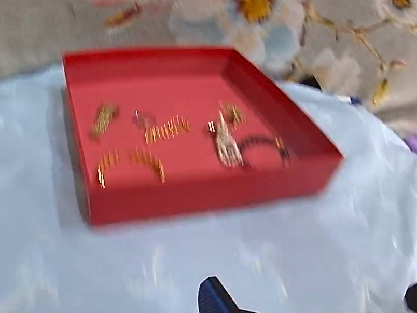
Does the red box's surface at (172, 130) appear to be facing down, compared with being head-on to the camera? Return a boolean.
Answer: false
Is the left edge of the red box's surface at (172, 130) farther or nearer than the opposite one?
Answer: nearer
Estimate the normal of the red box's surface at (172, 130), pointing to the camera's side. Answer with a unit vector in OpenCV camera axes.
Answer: x=0.21, y=-0.76, z=-0.62
